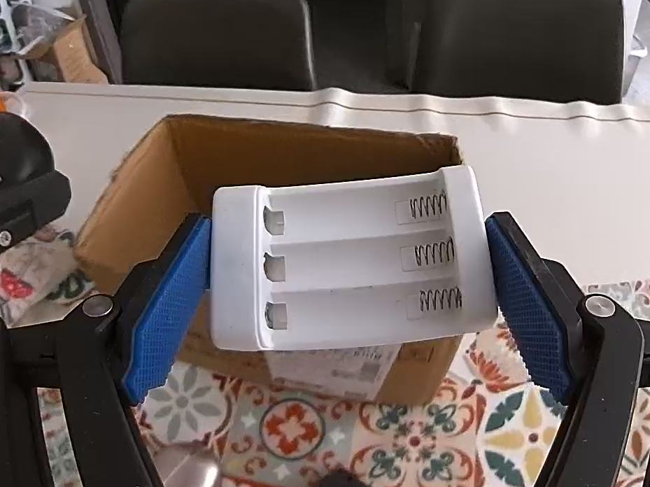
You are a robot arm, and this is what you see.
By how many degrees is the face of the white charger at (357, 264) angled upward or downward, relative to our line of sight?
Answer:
11° up
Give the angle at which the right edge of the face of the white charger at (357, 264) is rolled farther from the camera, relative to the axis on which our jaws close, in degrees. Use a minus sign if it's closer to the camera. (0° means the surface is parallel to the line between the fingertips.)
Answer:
-5
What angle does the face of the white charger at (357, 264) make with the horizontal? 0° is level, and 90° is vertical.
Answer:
22°
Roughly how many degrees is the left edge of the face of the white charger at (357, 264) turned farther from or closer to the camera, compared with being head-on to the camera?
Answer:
4° farther
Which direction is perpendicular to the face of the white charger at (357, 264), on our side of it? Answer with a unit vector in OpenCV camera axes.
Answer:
[-0.13, -0.24, -0.96]
